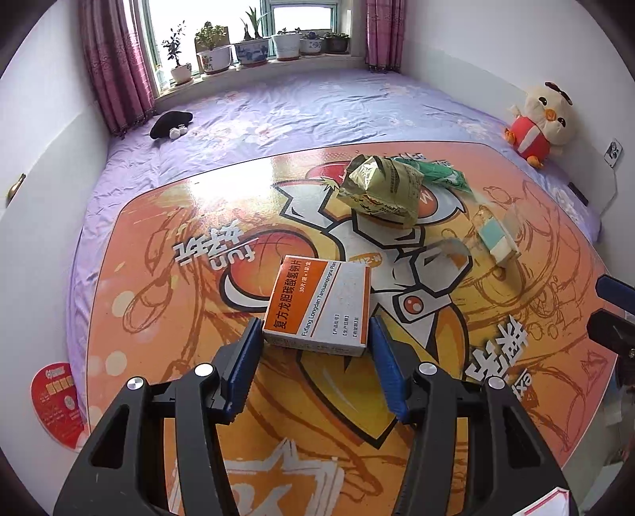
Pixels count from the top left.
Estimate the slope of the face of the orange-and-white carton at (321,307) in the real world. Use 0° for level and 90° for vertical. 1°
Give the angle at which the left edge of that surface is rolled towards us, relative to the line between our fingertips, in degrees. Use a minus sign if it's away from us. -1
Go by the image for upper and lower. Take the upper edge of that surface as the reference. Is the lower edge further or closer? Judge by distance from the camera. closer
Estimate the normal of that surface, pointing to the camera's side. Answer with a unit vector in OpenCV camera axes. [0.00, -0.64, -0.77]
